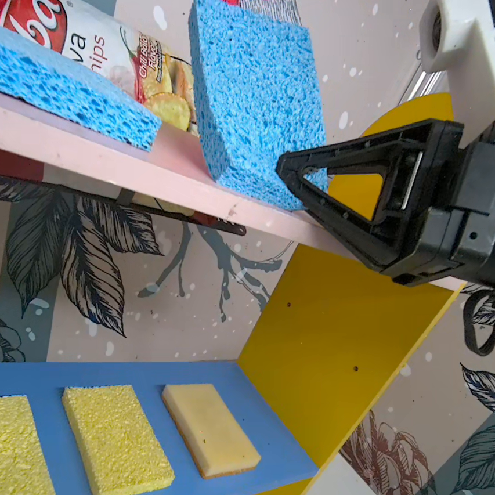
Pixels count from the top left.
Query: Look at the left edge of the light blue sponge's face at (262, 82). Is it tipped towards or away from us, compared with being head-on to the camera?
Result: towards
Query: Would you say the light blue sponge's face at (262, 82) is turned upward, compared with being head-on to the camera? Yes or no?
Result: yes
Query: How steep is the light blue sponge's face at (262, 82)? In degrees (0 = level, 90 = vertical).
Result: 45°
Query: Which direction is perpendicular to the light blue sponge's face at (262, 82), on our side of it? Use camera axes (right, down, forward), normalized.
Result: [0.40, -0.39, -0.83]
